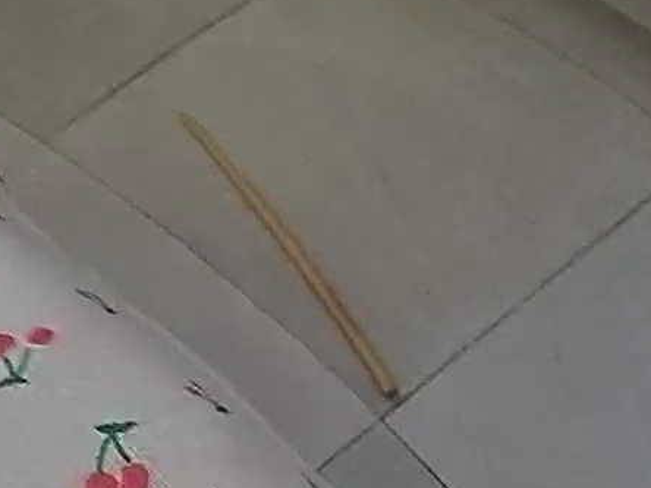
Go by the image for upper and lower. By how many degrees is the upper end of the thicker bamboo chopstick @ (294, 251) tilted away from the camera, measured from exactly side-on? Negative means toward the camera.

37

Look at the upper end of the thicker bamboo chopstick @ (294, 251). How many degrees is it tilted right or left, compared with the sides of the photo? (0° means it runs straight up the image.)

37° left

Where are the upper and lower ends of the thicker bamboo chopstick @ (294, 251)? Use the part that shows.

(181, 112) and (395, 399)

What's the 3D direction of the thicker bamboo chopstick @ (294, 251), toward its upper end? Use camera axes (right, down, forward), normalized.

[-0.48, -0.67, 0.57]

